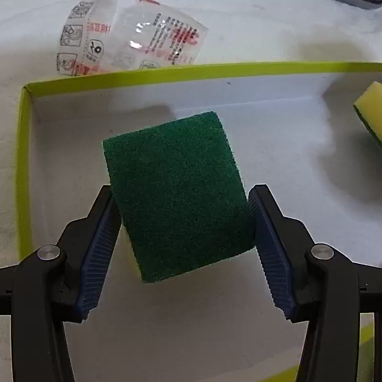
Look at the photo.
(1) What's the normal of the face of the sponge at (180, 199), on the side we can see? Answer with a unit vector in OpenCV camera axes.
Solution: (0.11, -0.05, -0.99)
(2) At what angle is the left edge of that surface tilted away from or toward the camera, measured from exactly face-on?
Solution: 5 degrees toward.
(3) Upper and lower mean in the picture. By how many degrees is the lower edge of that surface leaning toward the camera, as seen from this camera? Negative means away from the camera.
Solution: 1
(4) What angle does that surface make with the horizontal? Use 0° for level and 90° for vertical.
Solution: 18 degrees.
